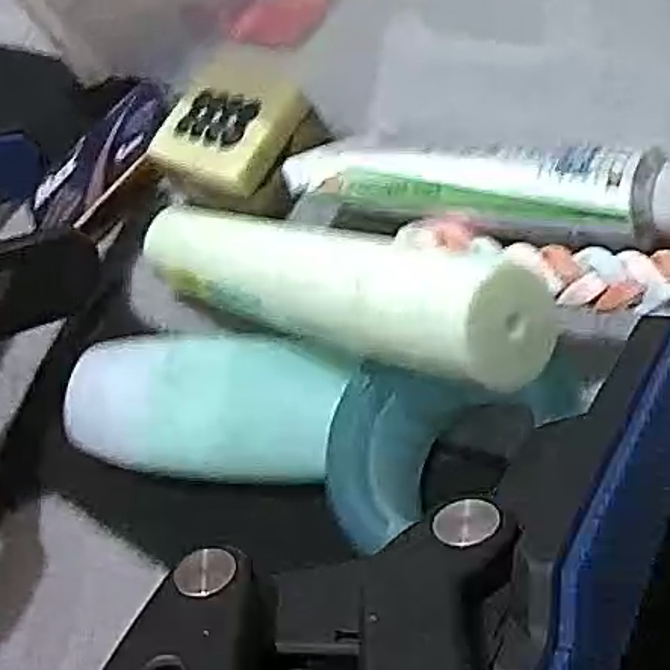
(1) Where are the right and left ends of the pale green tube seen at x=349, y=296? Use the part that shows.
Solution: x=559, y=344 and x=146, y=238
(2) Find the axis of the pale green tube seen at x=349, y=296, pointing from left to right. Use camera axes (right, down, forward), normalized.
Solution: x=0.57, y=0.15, z=-0.81
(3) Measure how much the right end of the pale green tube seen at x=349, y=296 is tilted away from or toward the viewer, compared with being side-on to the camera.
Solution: 58° toward
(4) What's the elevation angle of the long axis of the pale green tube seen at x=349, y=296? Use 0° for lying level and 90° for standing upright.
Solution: 13°
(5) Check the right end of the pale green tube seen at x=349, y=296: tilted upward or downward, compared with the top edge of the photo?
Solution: down
